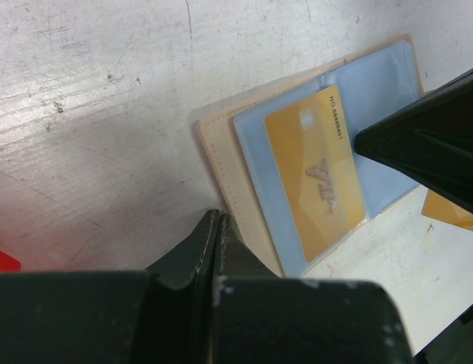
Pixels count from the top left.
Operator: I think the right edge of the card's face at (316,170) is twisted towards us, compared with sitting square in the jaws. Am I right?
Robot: No
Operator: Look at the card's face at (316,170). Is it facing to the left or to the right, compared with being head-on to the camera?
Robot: Right
